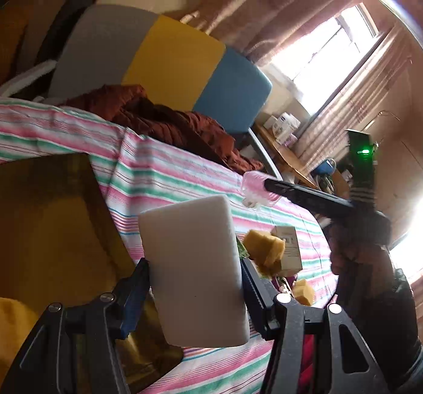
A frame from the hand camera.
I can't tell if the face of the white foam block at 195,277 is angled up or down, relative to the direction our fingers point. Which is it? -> up
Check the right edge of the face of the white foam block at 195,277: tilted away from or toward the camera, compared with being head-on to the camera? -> toward
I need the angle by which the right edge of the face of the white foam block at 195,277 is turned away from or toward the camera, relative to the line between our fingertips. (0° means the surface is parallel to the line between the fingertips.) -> toward by 16 deg
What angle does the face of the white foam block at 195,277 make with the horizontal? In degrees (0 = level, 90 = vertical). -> 58 deg
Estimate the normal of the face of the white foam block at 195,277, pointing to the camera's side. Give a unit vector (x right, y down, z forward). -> x=-0.17, y=-0.14, z=-0.97
